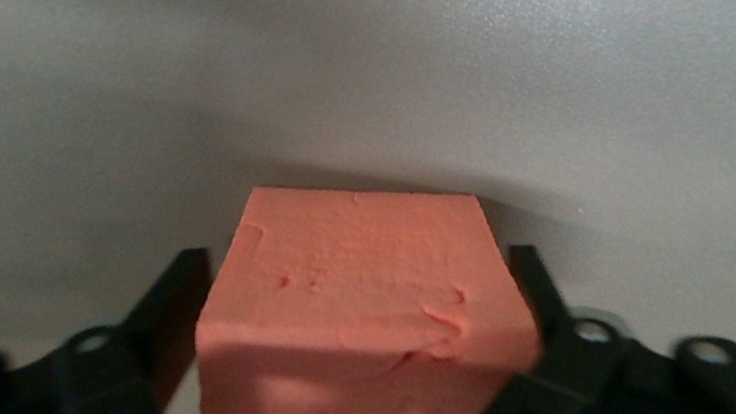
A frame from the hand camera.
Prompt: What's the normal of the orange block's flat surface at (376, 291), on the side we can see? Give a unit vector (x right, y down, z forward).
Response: [0.04, -0.88, -0.48]

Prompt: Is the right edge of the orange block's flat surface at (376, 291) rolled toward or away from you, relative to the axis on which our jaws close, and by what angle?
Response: 4° away

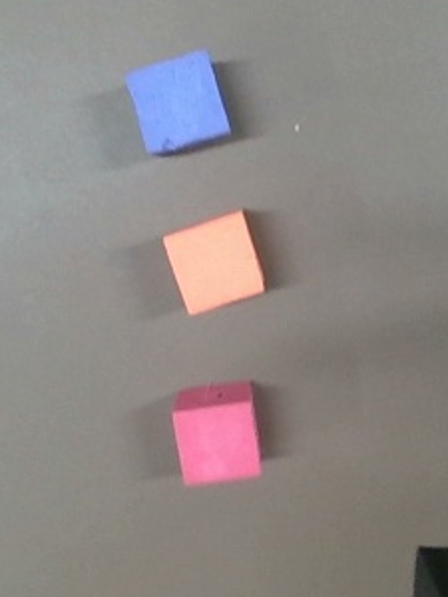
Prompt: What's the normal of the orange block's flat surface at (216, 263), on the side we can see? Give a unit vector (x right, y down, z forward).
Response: [0.01, 0.26, -0.96]

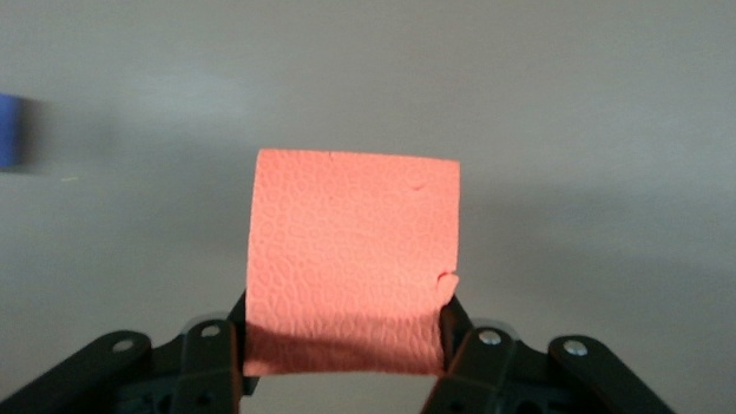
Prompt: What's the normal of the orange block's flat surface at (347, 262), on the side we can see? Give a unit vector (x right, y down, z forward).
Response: [0.09, -0.01, -1.00]

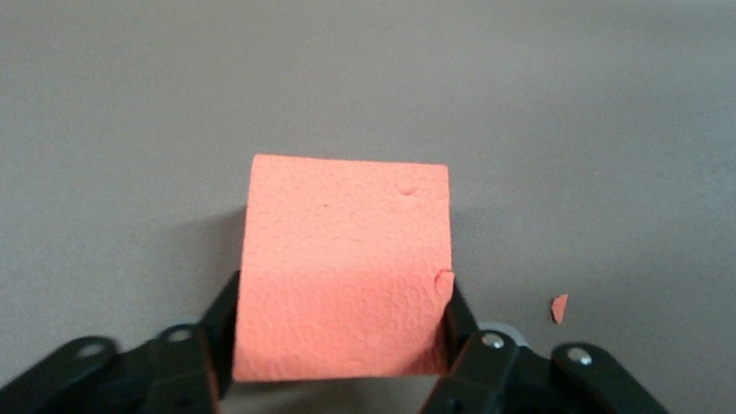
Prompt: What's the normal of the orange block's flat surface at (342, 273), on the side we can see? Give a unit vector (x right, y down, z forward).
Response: [0.24, -0.10, -0.97]

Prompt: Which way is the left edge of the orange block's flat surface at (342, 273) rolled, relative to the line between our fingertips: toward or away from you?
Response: toward

